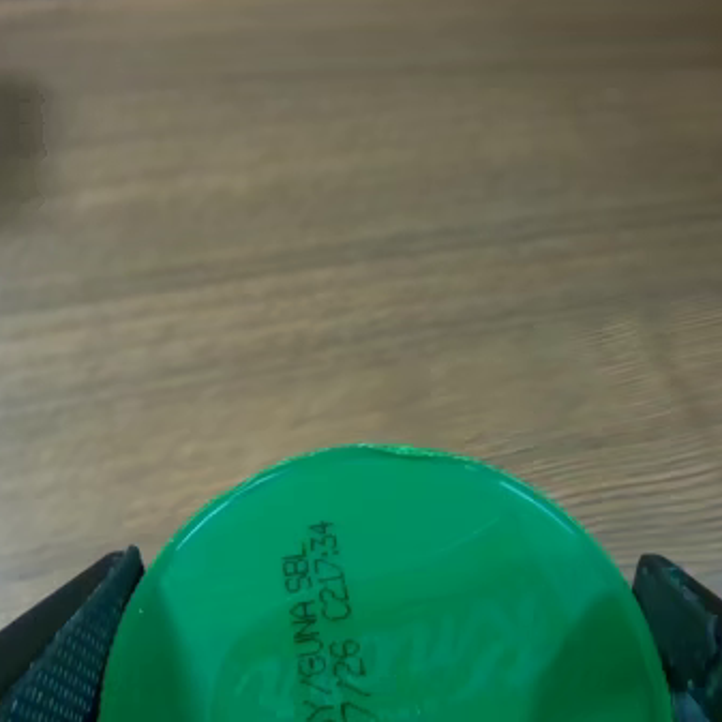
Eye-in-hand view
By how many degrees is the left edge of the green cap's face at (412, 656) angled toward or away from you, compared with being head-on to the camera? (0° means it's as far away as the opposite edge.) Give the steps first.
Normal (right, down, forward): [-0.06, -0.45, -0.89]
Result: 0°.
